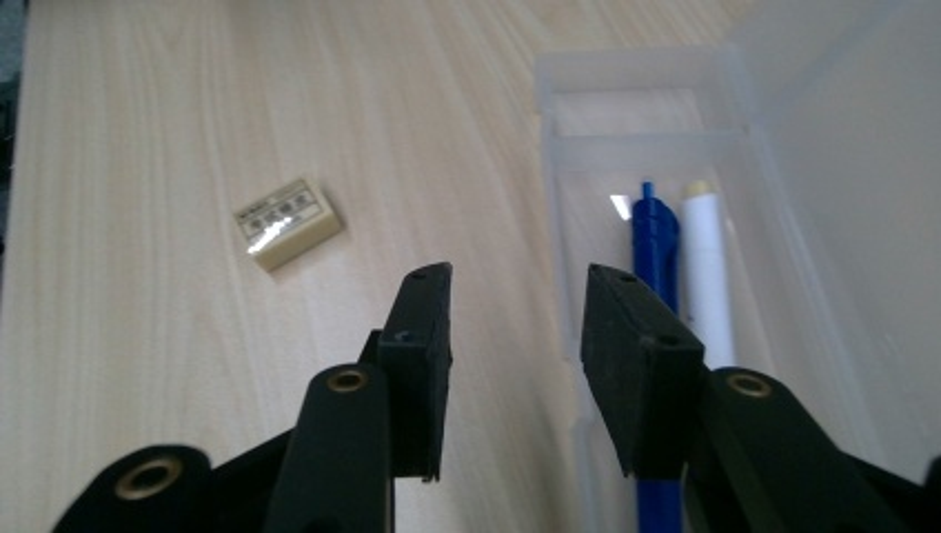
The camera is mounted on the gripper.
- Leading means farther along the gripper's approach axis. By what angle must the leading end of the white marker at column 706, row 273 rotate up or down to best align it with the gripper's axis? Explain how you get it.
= Ends: upper column 697, row 181; lower column 715, row 367
Axis, lower to upper (right, down, forward): [0.11, -0.91, 0.41]
Fingers: [-0.01, -0.31, 0.95]
Result: Turn it down by 48 degrees.
